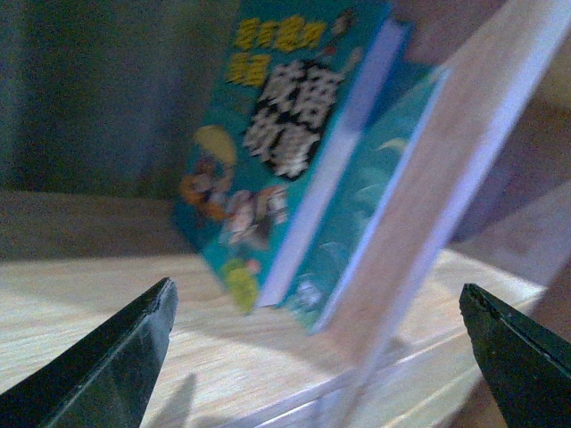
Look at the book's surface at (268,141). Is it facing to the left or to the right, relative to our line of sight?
to the left
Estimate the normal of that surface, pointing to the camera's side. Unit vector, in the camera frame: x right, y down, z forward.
x=-0.71, y=-0.07, z=-0.70
